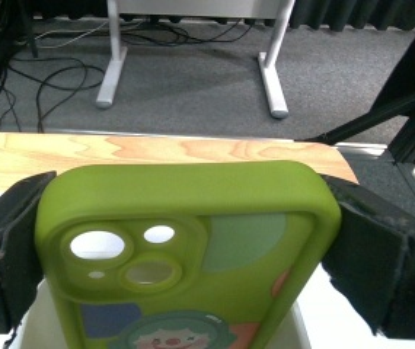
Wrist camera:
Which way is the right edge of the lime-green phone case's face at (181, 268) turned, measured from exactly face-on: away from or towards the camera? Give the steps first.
Normal (right, down, forward): [0.23, 0.55, -0.80]
Result: Away from the camera.
